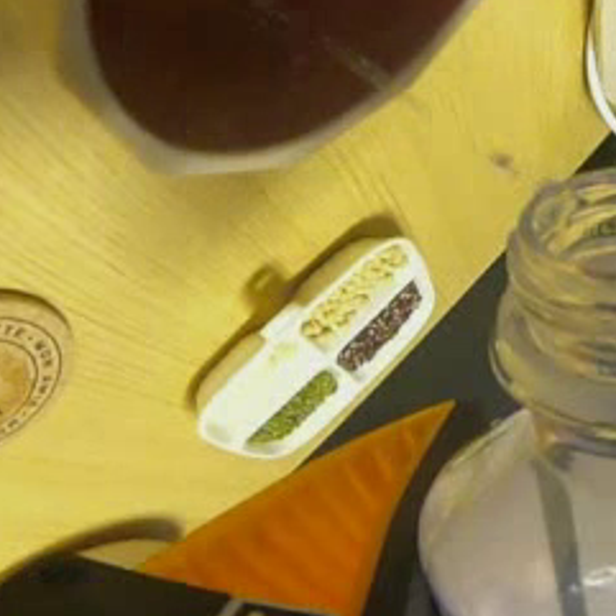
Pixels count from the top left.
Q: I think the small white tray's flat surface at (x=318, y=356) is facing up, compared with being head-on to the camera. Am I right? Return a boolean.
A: false
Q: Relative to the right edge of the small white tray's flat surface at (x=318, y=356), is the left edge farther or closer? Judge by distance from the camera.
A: closer
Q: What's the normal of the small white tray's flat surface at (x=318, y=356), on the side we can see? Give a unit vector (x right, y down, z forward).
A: [0.67, 0.55, -0.50]
